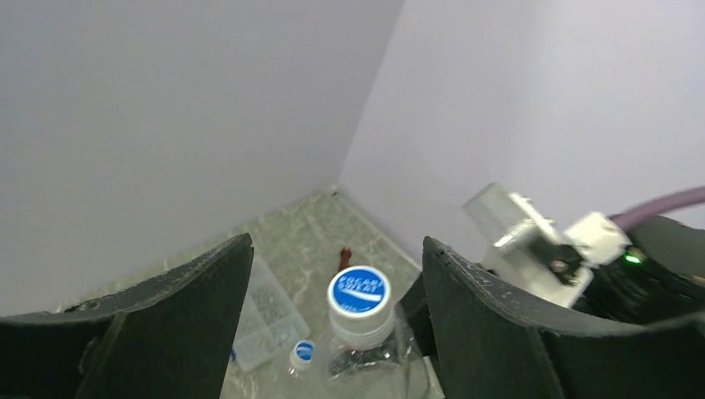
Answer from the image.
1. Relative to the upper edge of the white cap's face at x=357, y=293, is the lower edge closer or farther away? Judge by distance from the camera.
closer
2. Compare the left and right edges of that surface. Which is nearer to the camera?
the right edge
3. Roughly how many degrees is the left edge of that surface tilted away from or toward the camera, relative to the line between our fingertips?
away from the camera by 8°
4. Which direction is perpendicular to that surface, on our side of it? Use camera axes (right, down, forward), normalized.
[-0.13, -0.69, -0.71]
